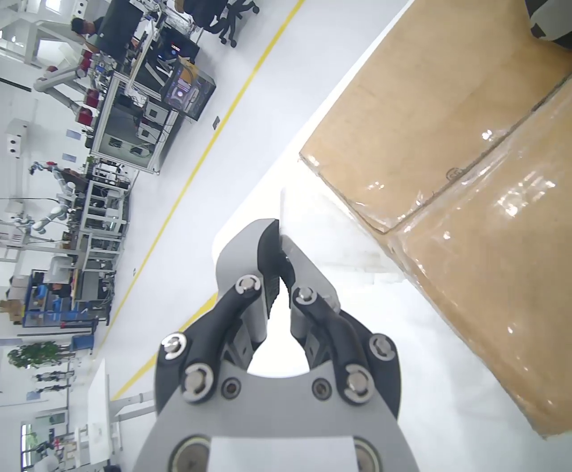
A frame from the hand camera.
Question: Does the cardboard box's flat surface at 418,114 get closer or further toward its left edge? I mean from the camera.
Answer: further

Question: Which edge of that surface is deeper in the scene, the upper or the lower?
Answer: upper

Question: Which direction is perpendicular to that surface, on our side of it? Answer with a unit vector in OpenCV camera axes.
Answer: (-0.68, -0.16, -0.72)

